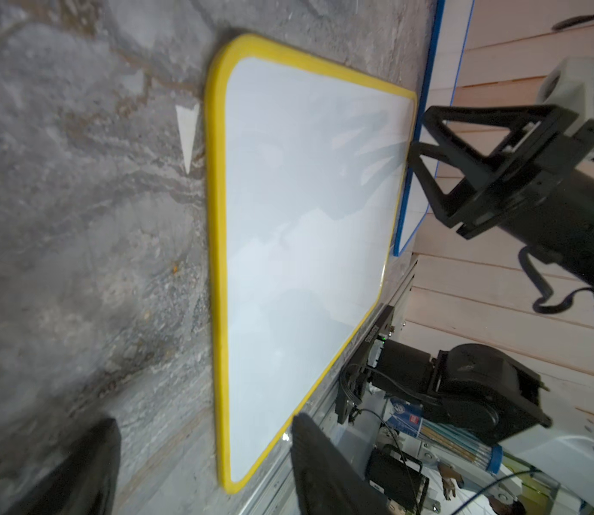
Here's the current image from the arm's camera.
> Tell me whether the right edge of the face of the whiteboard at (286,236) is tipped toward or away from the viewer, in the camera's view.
Away.
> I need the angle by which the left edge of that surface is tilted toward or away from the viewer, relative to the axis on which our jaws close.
47 degrees toward.
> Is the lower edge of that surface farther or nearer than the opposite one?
Farther.
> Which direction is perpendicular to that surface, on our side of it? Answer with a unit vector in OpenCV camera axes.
(0.89, 0.22, -0.40)
